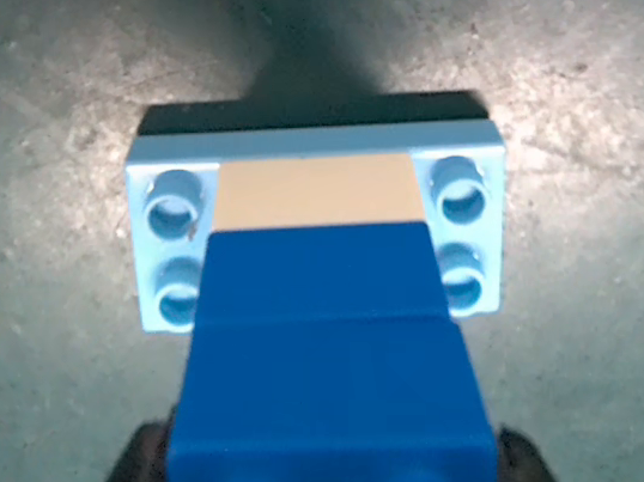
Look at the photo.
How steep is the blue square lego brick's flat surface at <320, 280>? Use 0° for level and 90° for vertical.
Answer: 89 degrees
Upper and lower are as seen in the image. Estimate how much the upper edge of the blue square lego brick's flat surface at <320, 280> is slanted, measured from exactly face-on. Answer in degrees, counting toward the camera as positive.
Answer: -55
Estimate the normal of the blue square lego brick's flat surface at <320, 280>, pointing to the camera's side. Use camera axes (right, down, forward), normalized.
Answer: x=-0.01, y=-0.84, z=-0.54
